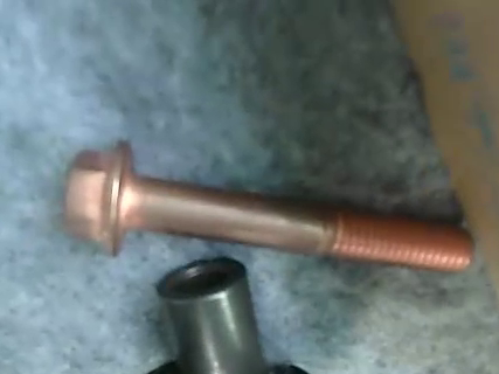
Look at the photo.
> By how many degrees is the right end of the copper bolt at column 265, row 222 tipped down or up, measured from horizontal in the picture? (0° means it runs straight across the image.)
down by 8 degrees
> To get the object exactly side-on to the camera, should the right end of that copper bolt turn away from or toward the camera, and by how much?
turn it toward the camera by 5 degrees
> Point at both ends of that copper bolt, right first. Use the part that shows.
column 474, row 251 and column 63, row 193
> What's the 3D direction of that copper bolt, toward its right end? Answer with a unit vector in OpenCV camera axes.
(0.99, 0.14, 0.03)
